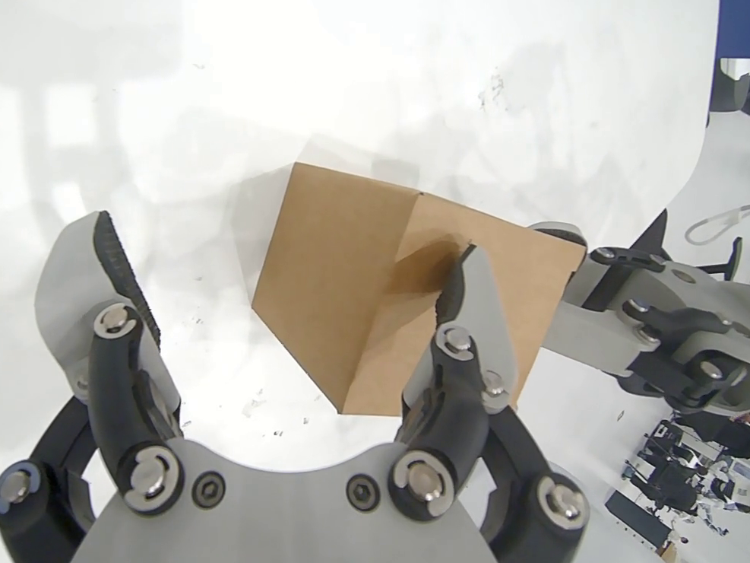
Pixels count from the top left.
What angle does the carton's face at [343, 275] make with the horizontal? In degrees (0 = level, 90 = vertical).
90 deg
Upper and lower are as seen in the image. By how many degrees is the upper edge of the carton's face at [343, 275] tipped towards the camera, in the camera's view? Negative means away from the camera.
-7
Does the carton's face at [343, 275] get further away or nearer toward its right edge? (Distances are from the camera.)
nearer
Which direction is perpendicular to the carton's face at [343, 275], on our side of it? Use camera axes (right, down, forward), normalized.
[-0.70, -0.07, -0.71]
